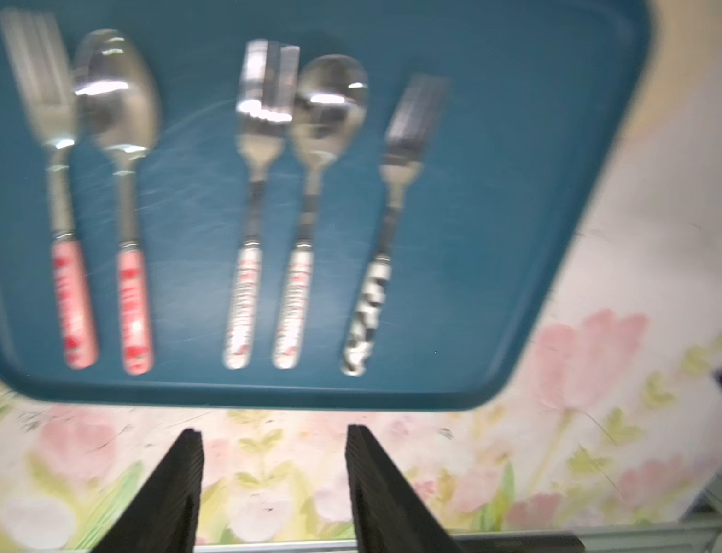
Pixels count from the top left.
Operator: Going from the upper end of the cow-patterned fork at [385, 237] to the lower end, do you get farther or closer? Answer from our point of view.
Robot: farther
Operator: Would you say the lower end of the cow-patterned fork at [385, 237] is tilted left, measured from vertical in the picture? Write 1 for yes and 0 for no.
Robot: 1
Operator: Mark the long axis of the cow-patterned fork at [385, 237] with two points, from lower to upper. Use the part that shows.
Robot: [353, 377] and [421, 74]
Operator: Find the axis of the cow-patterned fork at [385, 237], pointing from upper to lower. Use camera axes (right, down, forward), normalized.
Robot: [-0.20, 0.93, 0.29]
